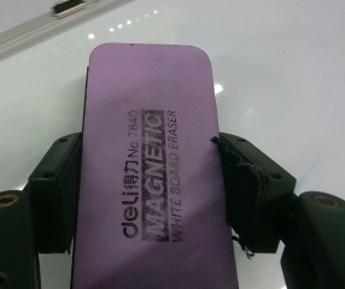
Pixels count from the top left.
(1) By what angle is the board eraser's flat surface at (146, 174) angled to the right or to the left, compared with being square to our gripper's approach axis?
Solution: 2° to the right
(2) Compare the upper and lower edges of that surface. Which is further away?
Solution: the upper edge
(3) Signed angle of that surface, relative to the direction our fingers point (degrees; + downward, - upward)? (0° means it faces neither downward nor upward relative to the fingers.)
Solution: -40
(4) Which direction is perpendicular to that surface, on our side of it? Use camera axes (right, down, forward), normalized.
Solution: (0.20, -0.36, -0.91)
